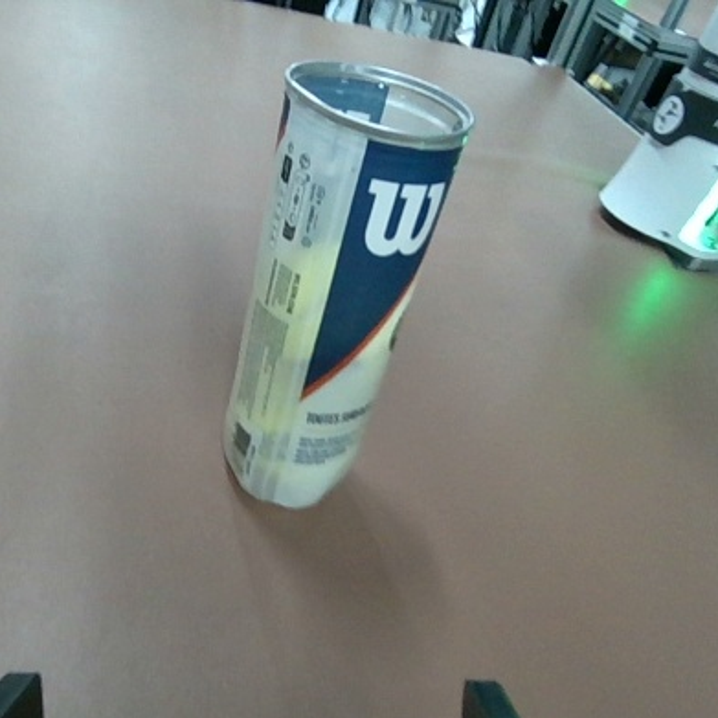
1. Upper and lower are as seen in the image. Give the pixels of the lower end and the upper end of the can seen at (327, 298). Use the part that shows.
(267, 501) and (394, 71)
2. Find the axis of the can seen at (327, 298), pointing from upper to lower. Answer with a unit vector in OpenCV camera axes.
(-0.28, 0.82, 0.49)
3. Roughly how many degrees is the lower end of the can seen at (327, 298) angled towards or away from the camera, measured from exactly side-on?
Away from the camera by 28 degrees.
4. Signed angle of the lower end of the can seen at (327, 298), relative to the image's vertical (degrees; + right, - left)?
-16
